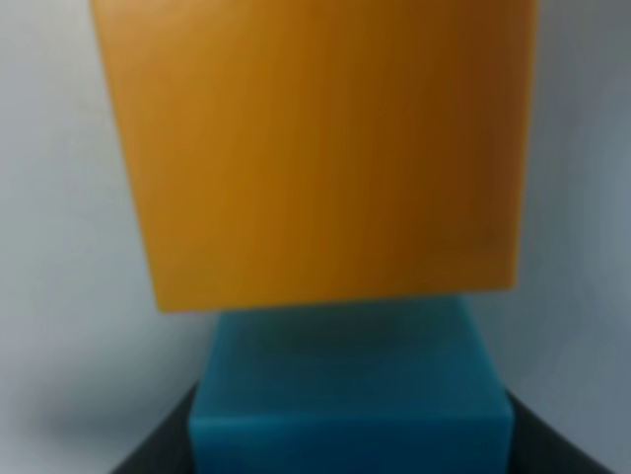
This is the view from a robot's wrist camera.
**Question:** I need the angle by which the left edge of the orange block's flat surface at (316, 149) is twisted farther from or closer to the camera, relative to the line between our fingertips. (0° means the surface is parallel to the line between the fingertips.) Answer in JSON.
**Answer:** {"direction": "closer", "degrees": 2}

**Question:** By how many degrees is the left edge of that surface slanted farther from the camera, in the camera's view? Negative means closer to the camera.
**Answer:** -2

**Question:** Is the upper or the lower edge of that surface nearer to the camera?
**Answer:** the upper edge

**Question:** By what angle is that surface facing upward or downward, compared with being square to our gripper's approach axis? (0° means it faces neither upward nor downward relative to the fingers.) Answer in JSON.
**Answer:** {"direction": "up", "degrees": 1}

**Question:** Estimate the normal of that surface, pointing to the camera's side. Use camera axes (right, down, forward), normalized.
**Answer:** x=0.03, y=0.37, z=-0.93

